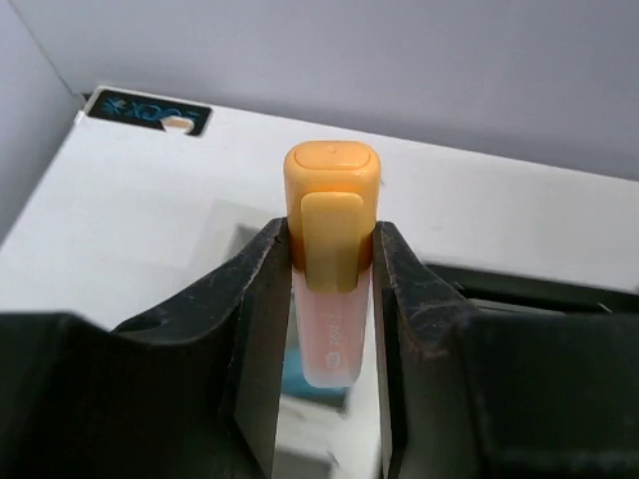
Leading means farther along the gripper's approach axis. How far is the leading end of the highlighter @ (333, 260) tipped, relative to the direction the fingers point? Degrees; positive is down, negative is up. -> -75
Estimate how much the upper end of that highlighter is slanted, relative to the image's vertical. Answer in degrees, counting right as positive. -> 0
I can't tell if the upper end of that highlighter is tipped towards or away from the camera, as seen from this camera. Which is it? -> Towards
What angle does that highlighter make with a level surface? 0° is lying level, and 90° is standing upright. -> 68 degrees
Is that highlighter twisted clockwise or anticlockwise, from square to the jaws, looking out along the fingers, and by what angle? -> 2 degrees clockwise
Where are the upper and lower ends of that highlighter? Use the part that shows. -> (333, 141) and (332, 387)
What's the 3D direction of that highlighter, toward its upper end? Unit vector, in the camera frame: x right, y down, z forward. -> x=-0.01, y=-0.73, z=-0.68
